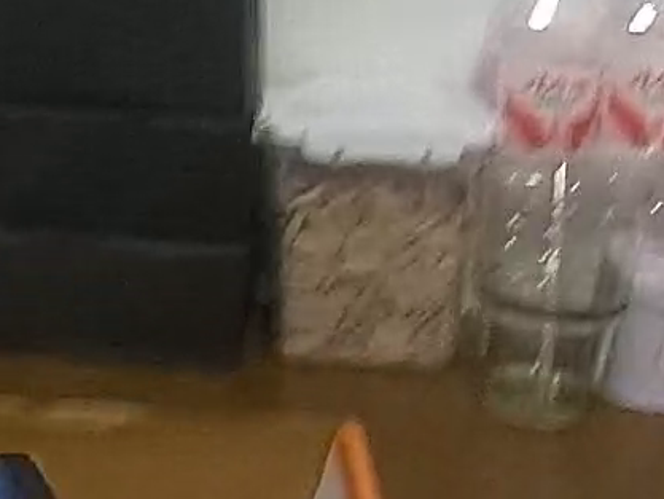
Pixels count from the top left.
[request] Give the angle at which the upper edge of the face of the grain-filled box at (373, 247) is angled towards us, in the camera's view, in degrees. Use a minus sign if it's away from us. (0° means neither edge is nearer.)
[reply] 20
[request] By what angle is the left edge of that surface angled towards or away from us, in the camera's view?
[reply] towards by 3°
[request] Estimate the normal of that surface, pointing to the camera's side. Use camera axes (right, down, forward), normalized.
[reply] x=0.01, y=0.34, z=-0.94
